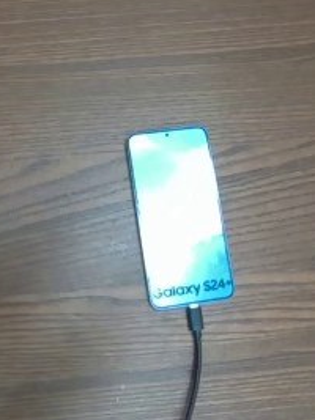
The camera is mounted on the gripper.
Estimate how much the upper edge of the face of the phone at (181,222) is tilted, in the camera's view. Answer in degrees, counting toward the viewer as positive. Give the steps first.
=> Normal (right, down, forward): [0.15, -0.13, -0.98]
Result: -7
